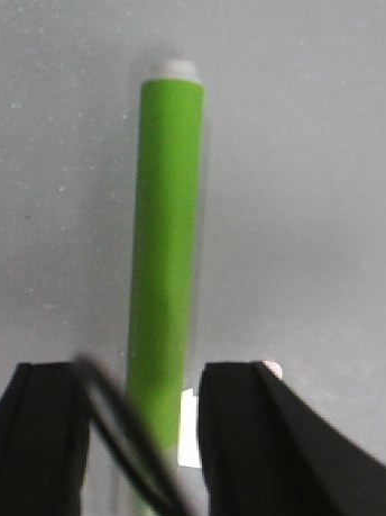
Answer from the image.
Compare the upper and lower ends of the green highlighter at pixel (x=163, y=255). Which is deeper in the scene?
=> Lower
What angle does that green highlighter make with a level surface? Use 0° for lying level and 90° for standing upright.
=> 3°
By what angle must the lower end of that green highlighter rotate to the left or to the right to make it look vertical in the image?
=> Turn it 3° right
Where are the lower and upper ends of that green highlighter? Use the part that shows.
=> (x=152, y=449) and (x=174, y=59)
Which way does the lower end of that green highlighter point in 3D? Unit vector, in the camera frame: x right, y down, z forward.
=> [-0.07, 0.99, 0.14]
